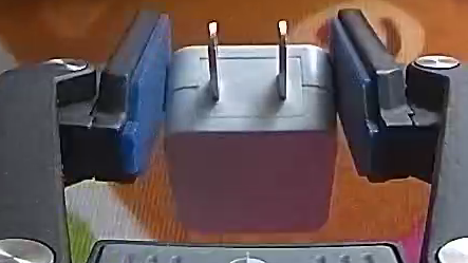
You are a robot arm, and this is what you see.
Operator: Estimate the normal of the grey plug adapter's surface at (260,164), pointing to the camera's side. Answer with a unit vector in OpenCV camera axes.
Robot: [-0.04, 0.68, -0.73]
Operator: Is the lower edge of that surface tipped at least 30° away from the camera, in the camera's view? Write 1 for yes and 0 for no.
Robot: 1
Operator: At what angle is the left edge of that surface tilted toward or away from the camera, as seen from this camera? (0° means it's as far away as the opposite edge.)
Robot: 1° away from the camera.
